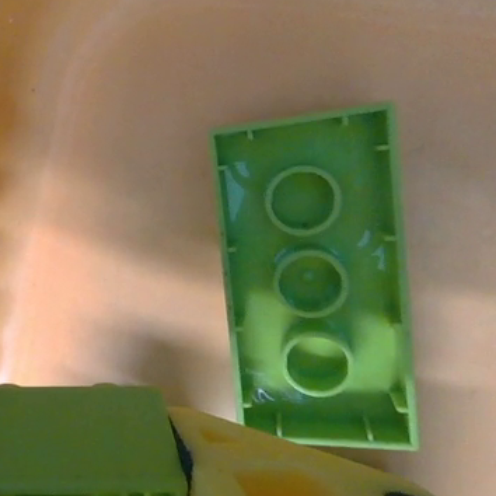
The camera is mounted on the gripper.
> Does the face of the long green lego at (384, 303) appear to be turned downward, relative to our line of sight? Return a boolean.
True
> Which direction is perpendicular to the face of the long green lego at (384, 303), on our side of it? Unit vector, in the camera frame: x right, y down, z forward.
[-0.03, 0.20, -0.98]
